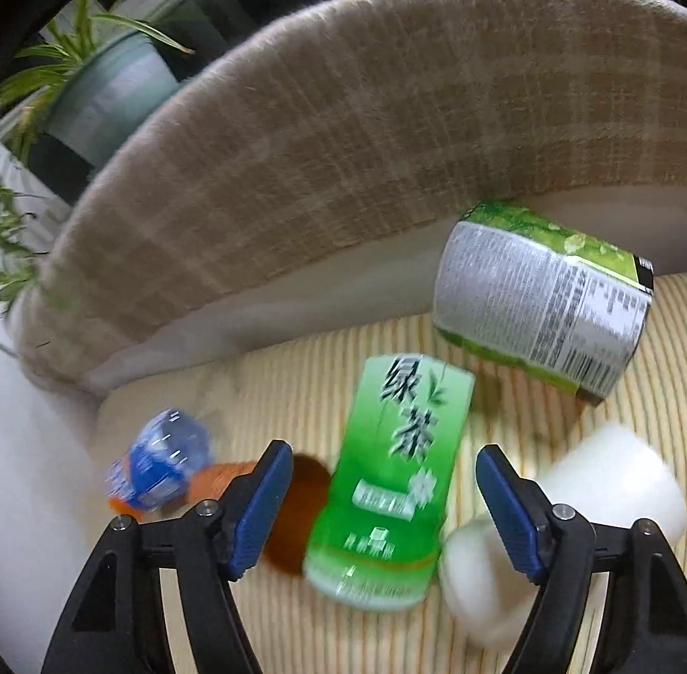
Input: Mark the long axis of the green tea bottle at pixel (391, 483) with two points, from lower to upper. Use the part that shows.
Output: (357, 609) and (421, 354)
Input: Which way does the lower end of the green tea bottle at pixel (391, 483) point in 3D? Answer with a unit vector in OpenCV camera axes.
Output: x=-0.28, y=0.88, z=-0.39
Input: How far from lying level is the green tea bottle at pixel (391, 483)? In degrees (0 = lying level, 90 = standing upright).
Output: 1°
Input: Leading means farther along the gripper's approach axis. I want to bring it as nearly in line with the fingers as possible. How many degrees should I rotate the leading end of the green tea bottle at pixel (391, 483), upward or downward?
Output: turn it 53° down
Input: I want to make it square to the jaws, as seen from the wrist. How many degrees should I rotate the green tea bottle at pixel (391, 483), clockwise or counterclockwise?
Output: turn it 17° CCW
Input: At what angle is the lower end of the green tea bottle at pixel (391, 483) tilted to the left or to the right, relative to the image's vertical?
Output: 14° left
